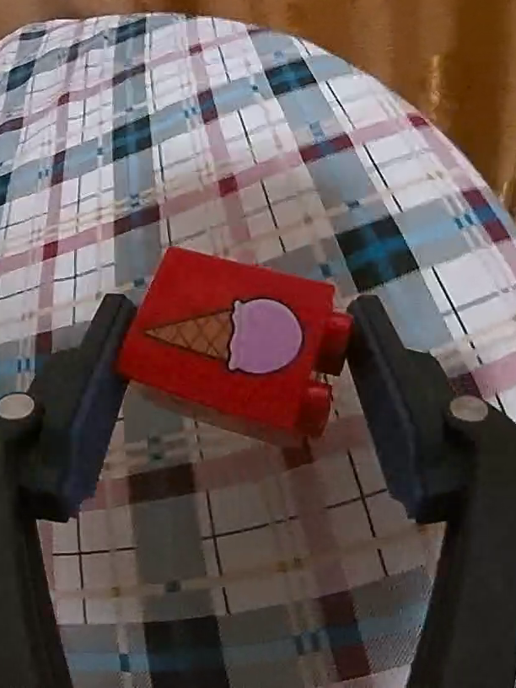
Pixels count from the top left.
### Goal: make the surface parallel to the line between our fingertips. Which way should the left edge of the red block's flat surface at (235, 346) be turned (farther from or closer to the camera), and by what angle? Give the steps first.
Normal (right, down, forward): [-0.10, -0.34, -0.94]
Line between the fingertips: [1.00, 0.00, 0.04]
Result: Turn it 8 degrees closer to the camera.

